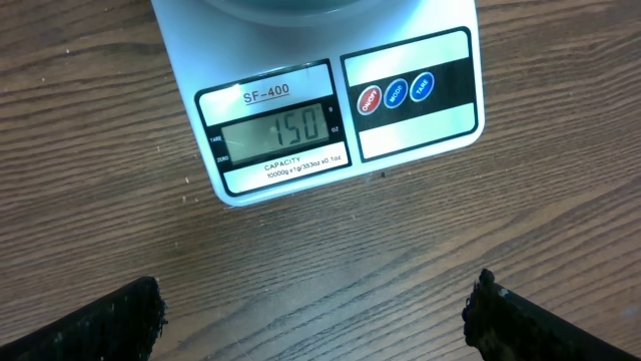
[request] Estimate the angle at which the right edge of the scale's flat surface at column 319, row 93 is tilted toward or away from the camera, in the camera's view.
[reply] 7 degrees away.
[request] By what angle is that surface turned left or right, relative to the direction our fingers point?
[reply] 8 degrees right.
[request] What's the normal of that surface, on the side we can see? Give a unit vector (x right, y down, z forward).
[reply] (0.12, 0.27, -0.95)
